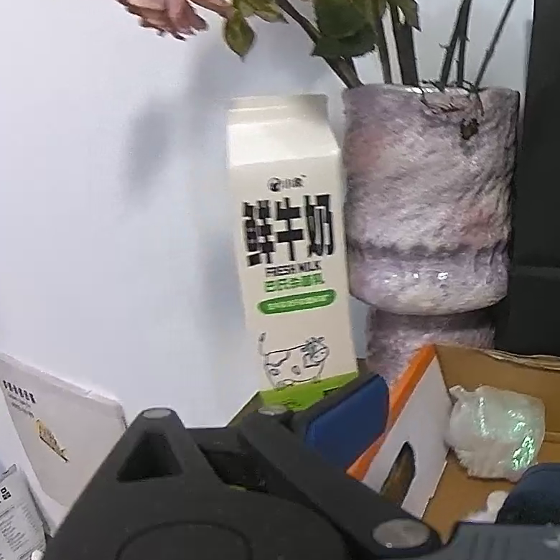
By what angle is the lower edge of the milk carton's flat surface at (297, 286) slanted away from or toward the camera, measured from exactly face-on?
Away by 18°
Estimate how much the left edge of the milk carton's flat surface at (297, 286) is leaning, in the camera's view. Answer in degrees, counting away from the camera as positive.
-8
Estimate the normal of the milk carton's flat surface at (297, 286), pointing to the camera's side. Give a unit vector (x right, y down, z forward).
(0.10, 0.29, -0.95)
